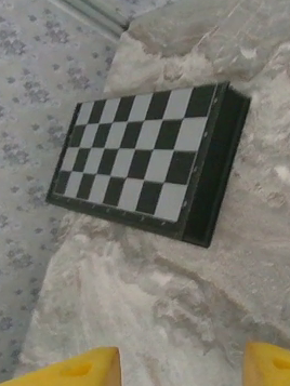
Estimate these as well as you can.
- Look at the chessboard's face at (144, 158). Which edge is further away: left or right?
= The left edge.
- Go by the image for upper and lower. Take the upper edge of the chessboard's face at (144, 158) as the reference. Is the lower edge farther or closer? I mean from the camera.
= Closer.
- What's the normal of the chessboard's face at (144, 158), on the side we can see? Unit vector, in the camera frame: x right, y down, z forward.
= (-0.76, -0.29, -0.58)
